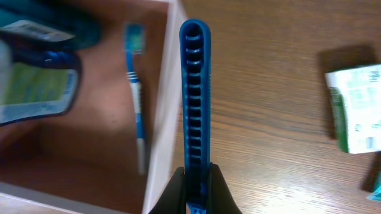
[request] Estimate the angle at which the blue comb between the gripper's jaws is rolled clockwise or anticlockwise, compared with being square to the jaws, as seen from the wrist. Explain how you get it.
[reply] Ends: upper (196, 19); lower (197, 213)
Axis, lower to upper (right, down, forward): (-0.01, -0.97, -0.24)
Fingers: (0.00, -0.42, 0.91)
Result: 1 deg anticlockwise
